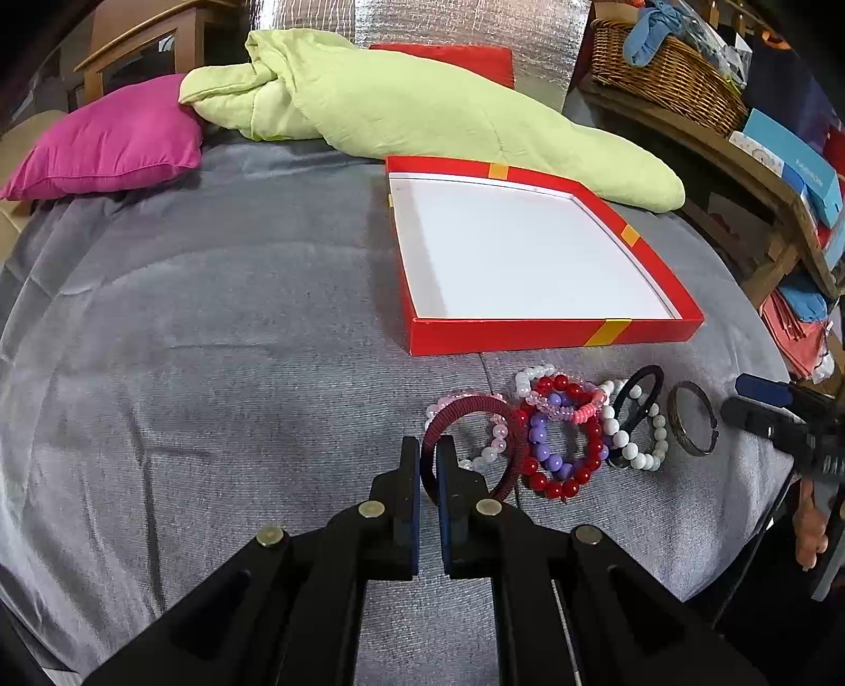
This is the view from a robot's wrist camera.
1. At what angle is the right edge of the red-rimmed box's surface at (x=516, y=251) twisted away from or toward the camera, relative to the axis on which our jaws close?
Away by 5 deg
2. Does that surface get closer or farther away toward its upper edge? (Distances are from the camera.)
Farther away
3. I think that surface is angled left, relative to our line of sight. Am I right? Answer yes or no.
No
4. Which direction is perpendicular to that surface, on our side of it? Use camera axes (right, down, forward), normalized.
[0.10, -0.63, -0.77]
